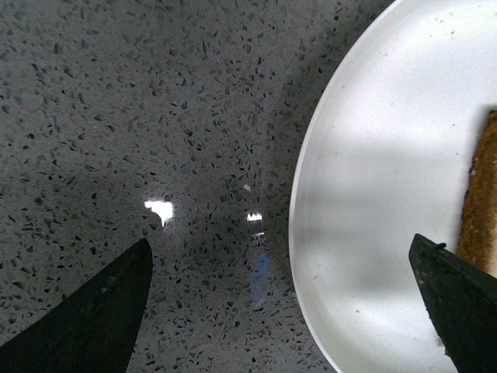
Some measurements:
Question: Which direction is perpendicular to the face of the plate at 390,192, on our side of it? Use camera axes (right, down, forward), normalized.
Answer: (0.16, 0.12, -0.98)

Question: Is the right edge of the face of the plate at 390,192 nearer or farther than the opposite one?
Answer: Farther

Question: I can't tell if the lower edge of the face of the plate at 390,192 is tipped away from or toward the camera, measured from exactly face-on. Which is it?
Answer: Away

